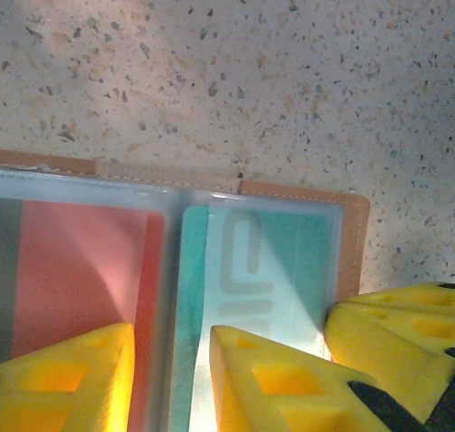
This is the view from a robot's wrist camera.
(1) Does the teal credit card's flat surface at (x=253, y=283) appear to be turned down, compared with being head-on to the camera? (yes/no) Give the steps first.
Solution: Normal (right, down, forward): x=0.52, y=0.07, z=-0.85
Result: Yes
